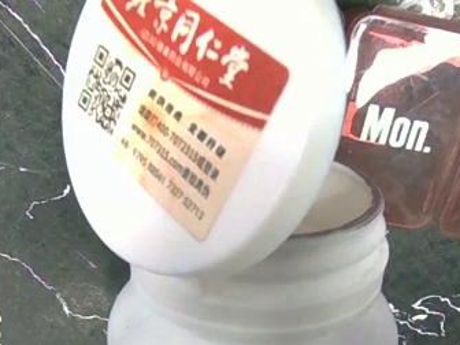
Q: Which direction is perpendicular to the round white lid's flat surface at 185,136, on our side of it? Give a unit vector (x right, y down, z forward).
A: [-0.59, -0.11, -0.80]
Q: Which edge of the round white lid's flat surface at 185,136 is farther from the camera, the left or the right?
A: The left edge.
